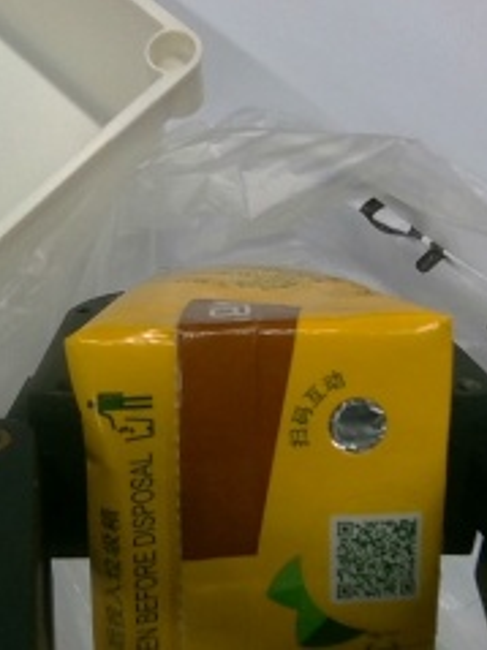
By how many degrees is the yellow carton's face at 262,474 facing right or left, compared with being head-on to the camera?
5 deg right.
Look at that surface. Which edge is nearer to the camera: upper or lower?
Upper.
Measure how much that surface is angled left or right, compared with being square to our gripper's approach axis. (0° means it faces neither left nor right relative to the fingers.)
1 deg left.
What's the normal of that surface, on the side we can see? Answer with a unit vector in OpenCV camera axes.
[0.05, 0.17, -0.98]
